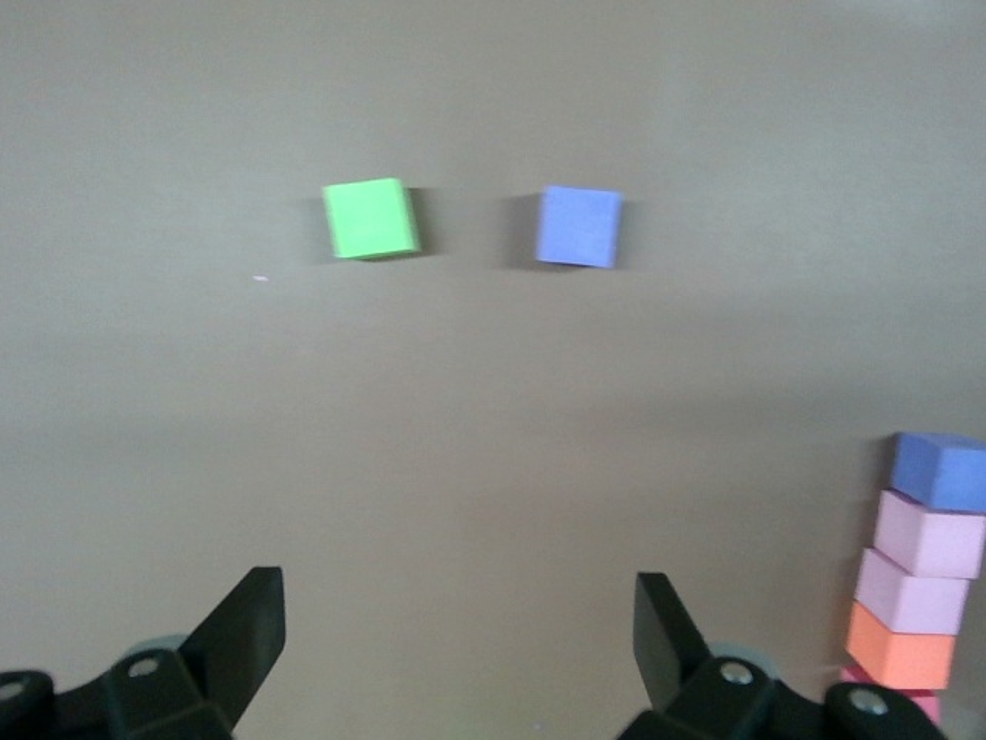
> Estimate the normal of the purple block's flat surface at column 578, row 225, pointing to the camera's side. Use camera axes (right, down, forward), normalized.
(-0.01, 0.17, -0.99)
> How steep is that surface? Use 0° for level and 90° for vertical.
1°
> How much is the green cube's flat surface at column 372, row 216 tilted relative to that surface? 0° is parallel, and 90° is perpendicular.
4°
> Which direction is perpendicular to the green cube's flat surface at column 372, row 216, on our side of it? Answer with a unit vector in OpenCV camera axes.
(0.00, 0.23, -0.97)
